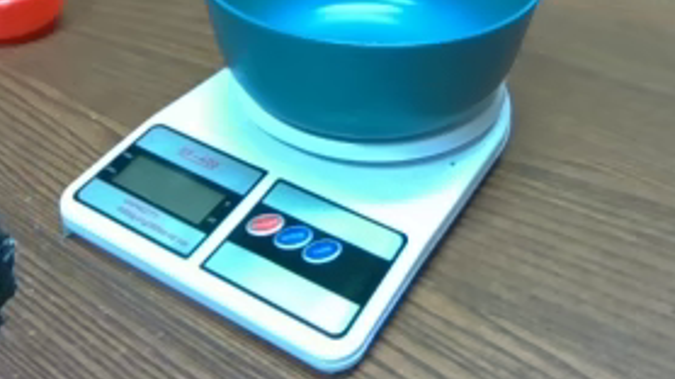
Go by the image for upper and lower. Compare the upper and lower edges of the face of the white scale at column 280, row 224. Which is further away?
Upper
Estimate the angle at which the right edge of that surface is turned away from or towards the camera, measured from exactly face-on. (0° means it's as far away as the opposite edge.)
6 degrees towards
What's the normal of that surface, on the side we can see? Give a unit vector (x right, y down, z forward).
[-0.03, -0.69, -0.72]
